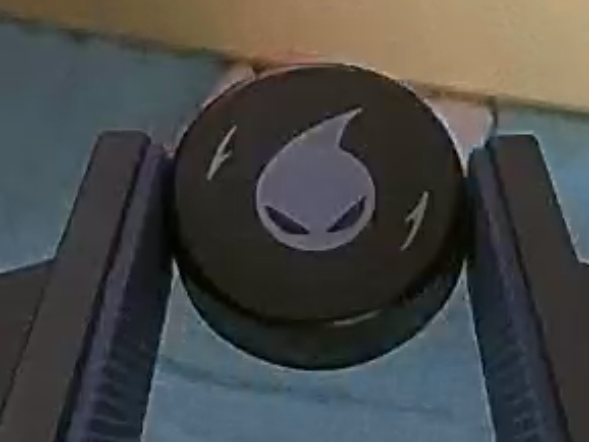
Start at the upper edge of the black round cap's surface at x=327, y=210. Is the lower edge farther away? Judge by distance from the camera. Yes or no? No.
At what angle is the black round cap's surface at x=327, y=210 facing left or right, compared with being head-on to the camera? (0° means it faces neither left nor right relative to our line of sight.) Left by 2°.
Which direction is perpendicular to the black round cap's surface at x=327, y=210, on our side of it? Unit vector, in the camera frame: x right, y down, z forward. x=-0.06, y=-0.40, z=-0.92
